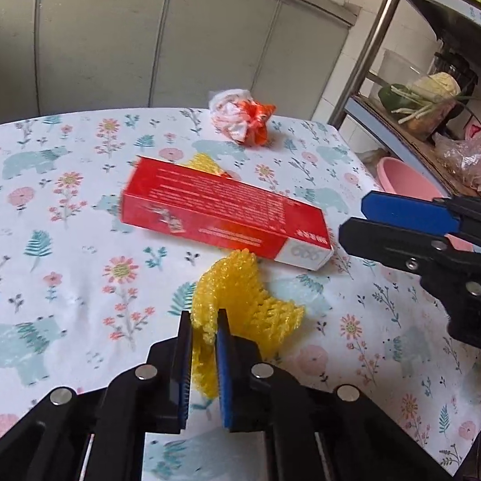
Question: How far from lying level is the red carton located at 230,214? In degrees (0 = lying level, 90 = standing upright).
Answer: 0 degrees

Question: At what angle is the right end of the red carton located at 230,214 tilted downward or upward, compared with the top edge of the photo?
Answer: downward by 15 degrees

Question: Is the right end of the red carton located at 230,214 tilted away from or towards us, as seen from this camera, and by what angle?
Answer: away from us by 10 degrees

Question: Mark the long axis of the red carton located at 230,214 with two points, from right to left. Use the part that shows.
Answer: 334,245 and 124,187

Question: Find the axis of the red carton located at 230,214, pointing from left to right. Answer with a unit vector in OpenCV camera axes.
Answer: x=0.95, y=0.25, z=0.20

